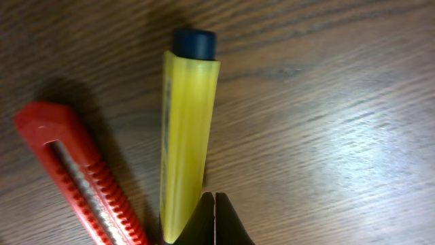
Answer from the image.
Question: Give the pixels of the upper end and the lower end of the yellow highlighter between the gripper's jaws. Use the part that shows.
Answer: x=194, y=29 and x=177, y=244

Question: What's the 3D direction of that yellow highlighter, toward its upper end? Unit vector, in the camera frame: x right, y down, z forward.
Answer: x=0.12, y=-0.93, z=-0.35

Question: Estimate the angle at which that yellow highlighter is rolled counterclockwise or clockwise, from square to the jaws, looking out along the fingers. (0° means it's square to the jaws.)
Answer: 7° CW

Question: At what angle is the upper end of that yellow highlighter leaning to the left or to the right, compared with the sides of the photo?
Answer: 5° right

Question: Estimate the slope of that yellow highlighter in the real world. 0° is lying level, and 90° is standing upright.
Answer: 1°

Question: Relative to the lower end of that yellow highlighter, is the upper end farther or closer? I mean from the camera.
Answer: closer

